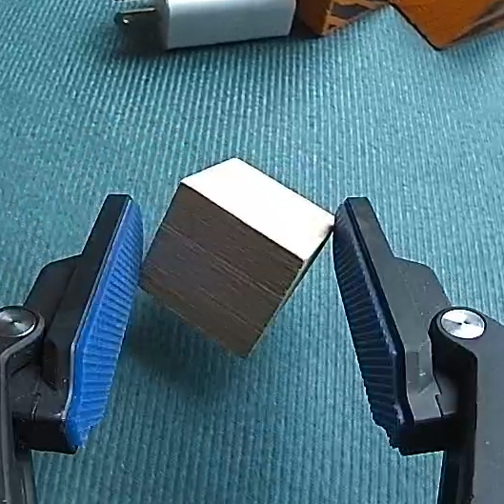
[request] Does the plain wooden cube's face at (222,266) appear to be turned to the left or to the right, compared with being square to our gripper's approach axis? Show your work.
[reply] Normal (right, down, forward): x=-0.43, y=0.46, z=-0.77
Fingers: x=-0.04, y=-0.56, z=0.82
Result: left
